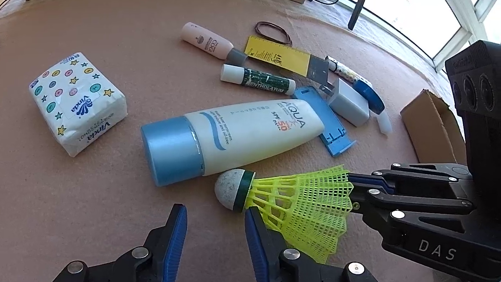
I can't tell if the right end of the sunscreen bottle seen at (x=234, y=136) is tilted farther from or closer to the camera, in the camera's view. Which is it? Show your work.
Ends: right (x=322, y=115); left (x=146, y=158)
Axis, left to right (right, down, forward): (0.83, -0.22, 0.52)
Result: Farther
